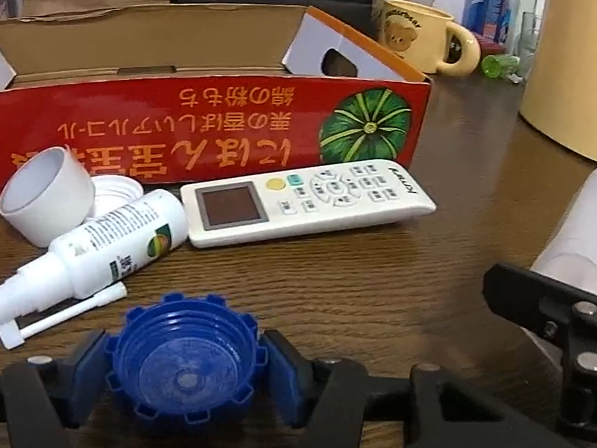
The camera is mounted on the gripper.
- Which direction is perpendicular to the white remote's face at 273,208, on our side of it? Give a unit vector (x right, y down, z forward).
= [0.05, -0.77, -0.64]
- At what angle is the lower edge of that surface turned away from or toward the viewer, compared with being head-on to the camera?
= toward by 52°
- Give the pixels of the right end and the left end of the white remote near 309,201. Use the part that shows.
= 433,181 and 184,222
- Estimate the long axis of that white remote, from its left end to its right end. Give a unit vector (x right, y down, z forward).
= [0.94, -0.17, 0.29]
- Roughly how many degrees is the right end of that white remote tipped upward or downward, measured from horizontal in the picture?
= up by 9°
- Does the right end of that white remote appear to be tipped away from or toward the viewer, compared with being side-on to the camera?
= away
